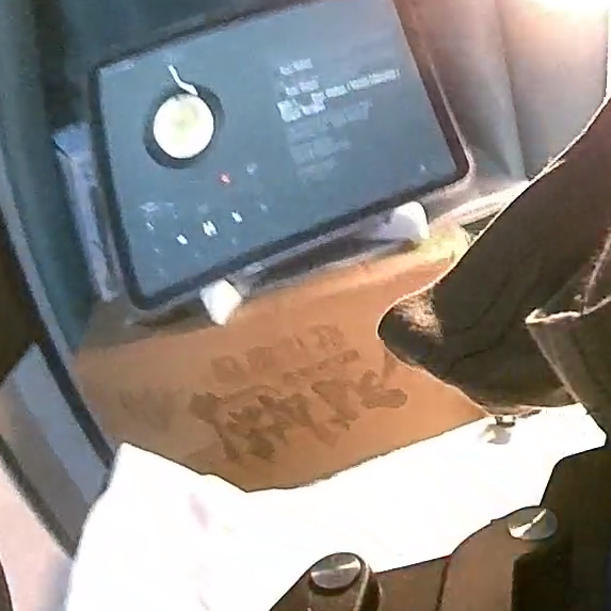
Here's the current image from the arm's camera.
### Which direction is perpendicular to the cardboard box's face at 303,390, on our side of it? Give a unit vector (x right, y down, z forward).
x=0.09, y=0.42, z=-0.90

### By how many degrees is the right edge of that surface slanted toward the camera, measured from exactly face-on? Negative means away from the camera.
-7

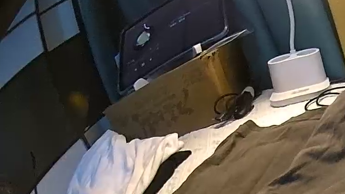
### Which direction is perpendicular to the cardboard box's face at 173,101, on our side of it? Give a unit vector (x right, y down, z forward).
x=-0.46, y=0.33, z=-0.82

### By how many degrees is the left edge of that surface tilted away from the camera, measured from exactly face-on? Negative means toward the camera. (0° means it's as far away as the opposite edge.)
29

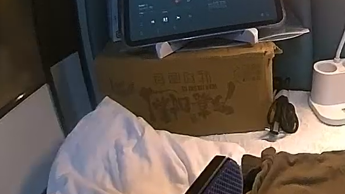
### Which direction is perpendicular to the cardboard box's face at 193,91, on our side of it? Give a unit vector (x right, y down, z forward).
x=-0.12, y=0.46, z=-0.88

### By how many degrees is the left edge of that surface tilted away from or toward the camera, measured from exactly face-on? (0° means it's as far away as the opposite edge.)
Away by 4°.

